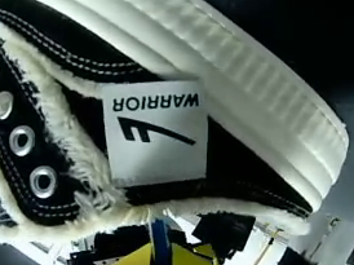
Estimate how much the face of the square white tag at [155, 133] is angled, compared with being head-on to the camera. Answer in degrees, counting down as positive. 8
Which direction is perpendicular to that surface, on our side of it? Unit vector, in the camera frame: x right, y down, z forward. (0.14, 0.13, -0.98)
